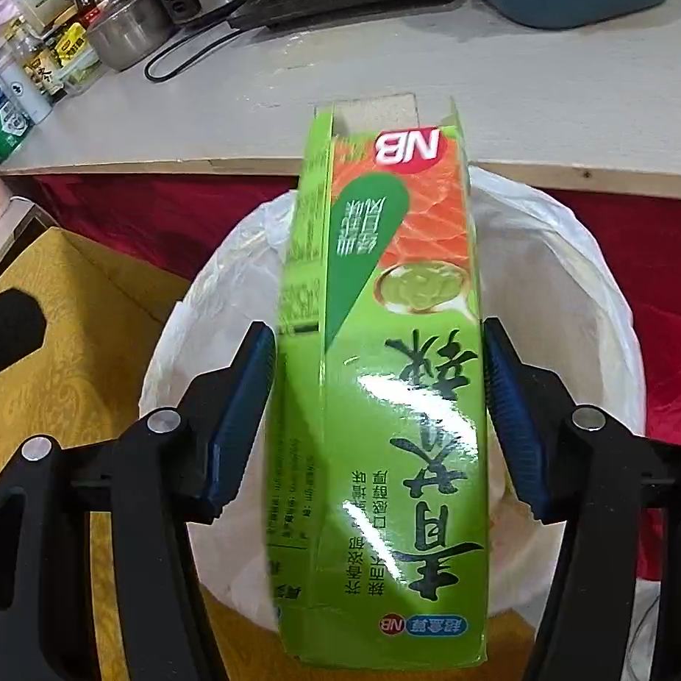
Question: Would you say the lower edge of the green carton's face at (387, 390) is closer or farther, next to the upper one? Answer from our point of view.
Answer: Closer.

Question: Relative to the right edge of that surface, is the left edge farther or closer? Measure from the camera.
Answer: Farther.

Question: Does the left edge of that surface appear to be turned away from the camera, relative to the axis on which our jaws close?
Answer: Yep.

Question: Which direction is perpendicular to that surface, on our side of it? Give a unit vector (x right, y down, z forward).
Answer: [-0.30, -0.28, -0.91]

